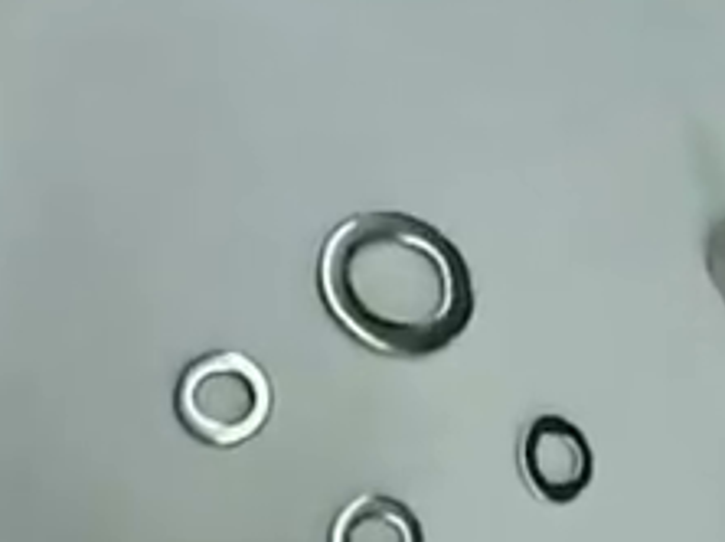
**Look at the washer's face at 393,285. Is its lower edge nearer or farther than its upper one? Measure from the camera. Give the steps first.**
Normal (right, down, forward): [0.24, -0.50, -0.83]
Result: nearer

